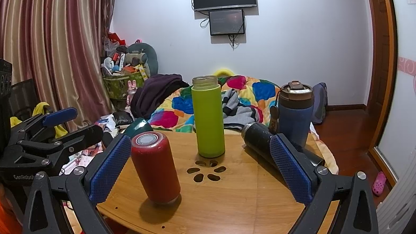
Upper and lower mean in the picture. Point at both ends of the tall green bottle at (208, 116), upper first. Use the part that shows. (206, 75) and (211, 157)
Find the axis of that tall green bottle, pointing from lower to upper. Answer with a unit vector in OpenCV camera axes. (-0.06, -0.92, -0.38)
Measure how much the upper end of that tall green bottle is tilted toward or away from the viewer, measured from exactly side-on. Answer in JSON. {"direction": "toward", "degrees": 24}
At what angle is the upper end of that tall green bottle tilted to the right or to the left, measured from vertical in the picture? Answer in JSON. {"direction": "left", "degrees": 3}
